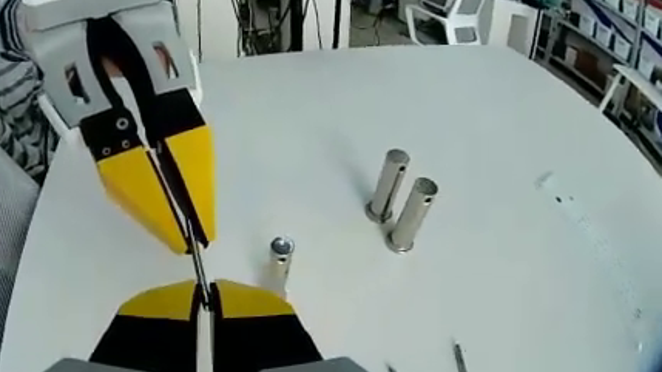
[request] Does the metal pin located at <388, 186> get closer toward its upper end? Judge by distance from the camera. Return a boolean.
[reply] true
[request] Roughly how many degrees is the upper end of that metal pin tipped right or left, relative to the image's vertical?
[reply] 20° right
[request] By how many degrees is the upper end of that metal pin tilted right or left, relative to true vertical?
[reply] 0°
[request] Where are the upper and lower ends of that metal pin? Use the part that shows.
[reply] <400, 149> and <374, 221>
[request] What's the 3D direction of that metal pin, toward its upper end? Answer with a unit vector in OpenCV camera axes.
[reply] (0.17, -0.73, -0.66)
